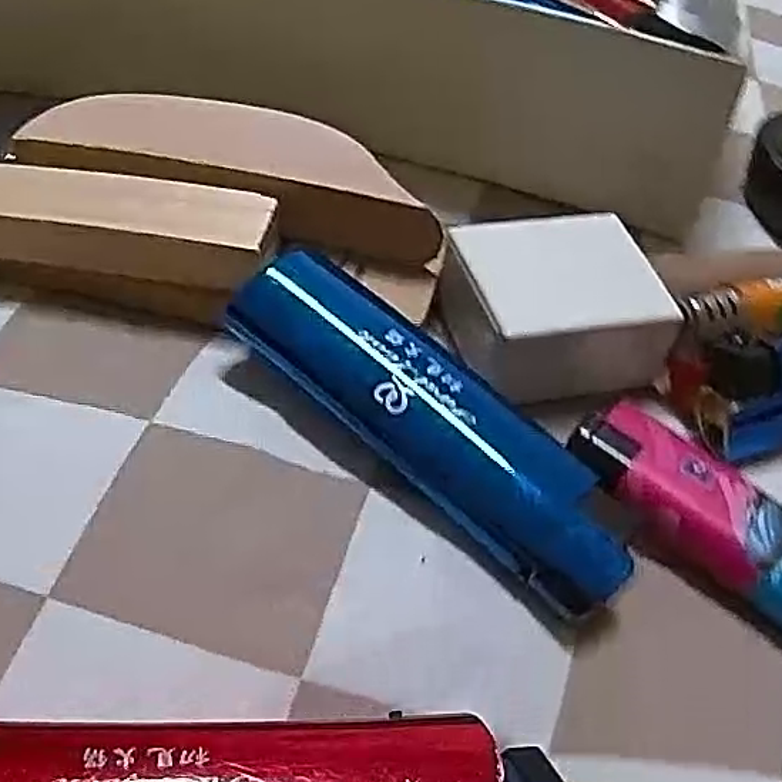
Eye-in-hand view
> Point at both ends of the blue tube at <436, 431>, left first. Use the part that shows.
<250, 276> and <615, 594>
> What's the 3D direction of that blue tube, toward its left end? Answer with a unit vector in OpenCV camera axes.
[-0.73, -0.61, 0.30]
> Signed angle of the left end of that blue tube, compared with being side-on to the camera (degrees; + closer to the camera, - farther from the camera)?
-15
